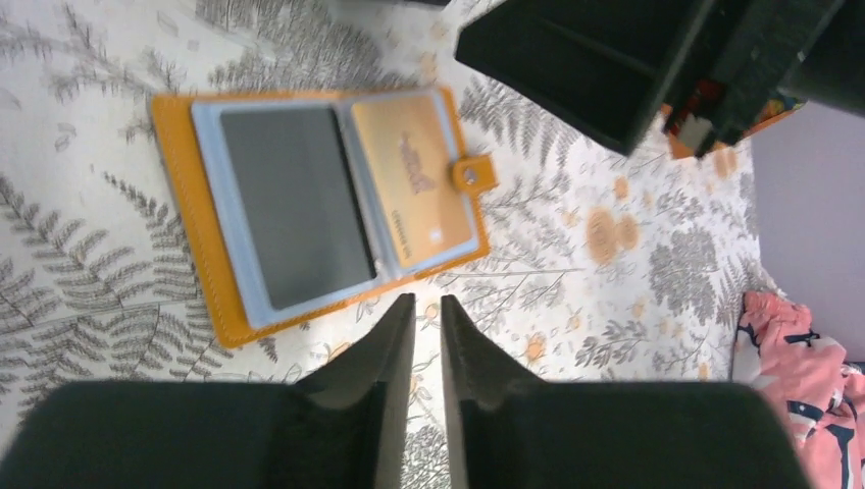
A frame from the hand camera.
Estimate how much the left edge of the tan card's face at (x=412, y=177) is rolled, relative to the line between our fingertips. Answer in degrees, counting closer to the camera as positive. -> 37
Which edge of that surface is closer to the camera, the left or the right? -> Left.
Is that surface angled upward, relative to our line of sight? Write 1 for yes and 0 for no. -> 1
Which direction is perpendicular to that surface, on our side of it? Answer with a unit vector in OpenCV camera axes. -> x=0.60, y=-0.09, z=-0.79
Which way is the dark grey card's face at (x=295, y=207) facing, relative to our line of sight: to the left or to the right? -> Right.
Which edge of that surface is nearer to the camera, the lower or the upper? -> Lower.
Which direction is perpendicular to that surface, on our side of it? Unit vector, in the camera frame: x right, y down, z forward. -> x=0.60, y=-0.10, z=-0.80
